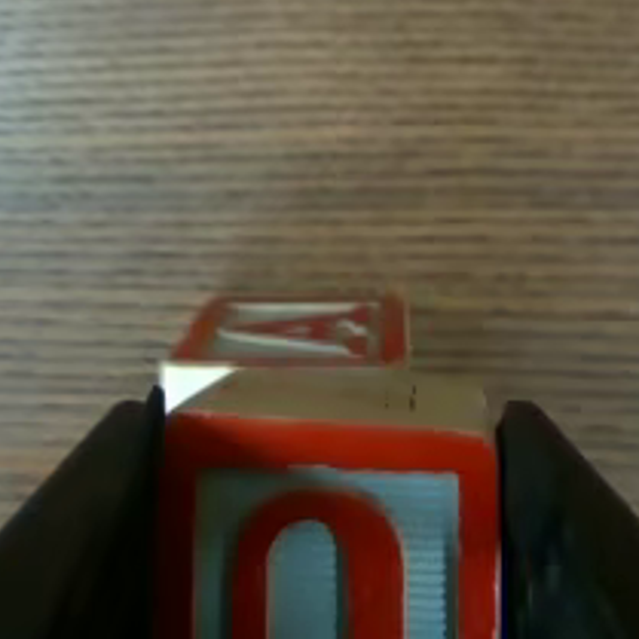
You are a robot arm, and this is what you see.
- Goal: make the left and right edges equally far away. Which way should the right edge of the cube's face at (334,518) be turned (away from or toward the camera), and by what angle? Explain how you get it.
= Normal (right, down, forward): [-0.02, 0.27, -0.96]
Result: turn it away from the camera by 1 degree
